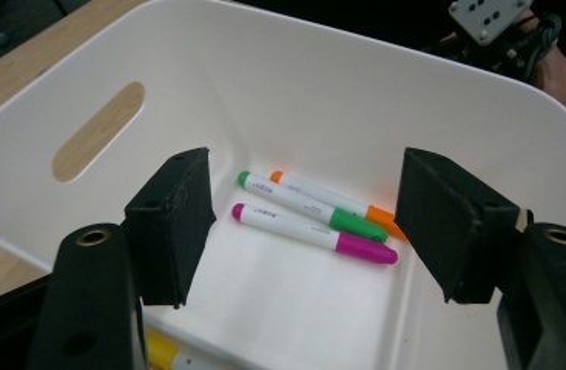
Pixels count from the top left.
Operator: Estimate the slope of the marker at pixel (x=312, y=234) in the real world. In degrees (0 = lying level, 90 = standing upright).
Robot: 1°
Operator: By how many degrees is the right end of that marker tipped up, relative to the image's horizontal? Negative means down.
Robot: -16
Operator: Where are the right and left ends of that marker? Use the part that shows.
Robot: (x=397, y=258) and (x=232, y=210)
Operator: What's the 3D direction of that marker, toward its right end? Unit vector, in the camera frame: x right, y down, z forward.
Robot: x=0.96, y=0.27, z=-0.12
